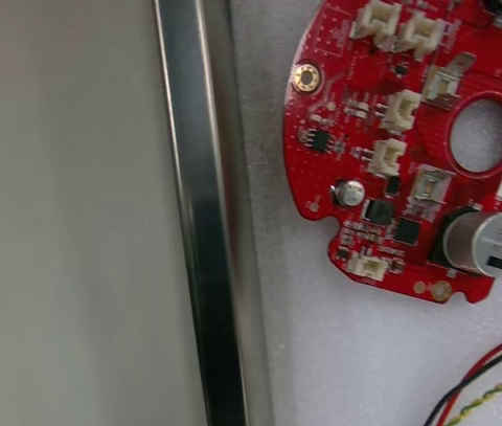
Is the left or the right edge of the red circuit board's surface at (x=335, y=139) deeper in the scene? right
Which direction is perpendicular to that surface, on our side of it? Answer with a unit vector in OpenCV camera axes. x=0.08, y=0.02, z=-1.00
